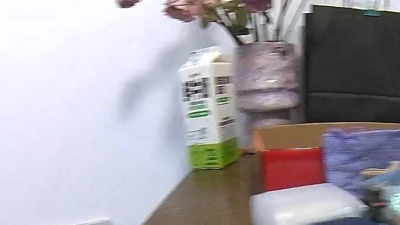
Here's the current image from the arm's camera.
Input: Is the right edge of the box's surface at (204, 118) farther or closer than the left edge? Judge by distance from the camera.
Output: Closer.
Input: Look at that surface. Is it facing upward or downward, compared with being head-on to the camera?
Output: Downward.
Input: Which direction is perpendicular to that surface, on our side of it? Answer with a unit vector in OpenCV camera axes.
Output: (-0.57, 0.10, -0.81)
